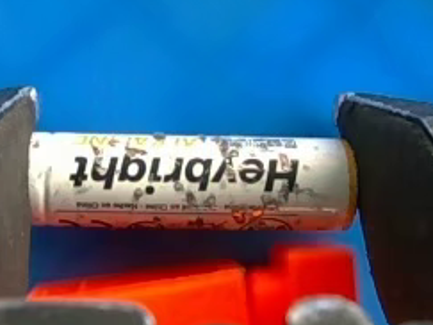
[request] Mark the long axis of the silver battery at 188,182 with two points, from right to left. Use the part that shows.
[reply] 355,191 and 26,172
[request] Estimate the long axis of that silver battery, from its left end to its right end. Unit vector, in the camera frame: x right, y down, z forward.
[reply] (0.99, 0.05, 0.13)
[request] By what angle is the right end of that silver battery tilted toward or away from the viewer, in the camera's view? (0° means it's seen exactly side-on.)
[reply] 6° away from the viewer
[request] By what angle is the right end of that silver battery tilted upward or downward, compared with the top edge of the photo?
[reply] 3° downward
